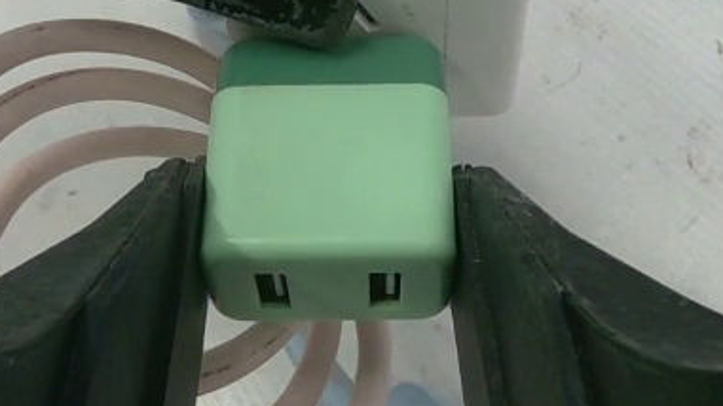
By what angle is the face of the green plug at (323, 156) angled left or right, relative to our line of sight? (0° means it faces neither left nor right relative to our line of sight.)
left by 2°

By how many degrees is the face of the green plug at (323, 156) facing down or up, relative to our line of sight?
up by 29°

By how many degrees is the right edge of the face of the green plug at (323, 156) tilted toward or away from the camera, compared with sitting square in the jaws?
toward by 1°

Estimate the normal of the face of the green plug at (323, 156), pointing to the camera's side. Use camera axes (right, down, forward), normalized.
x=0.00, y=-0.43, z=-0.90

